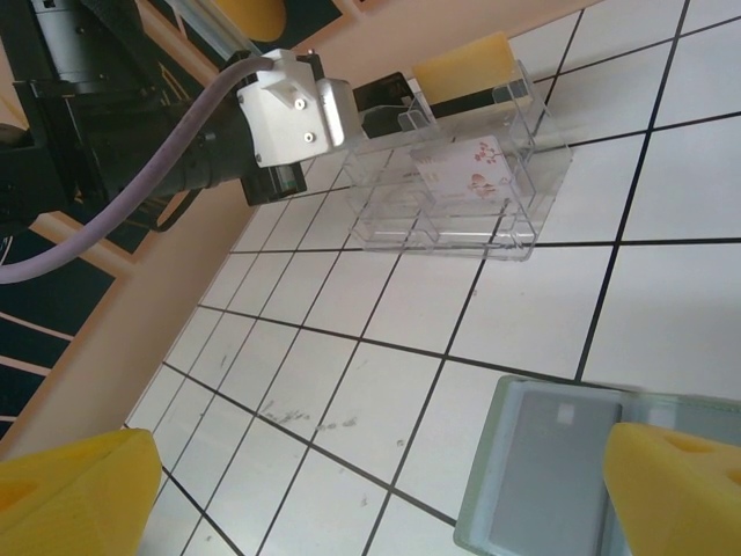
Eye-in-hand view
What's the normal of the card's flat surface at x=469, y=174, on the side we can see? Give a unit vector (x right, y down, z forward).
(-0.58, 0.71, -0.40)
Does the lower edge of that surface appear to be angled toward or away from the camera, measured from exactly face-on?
away
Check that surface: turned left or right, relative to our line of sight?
left
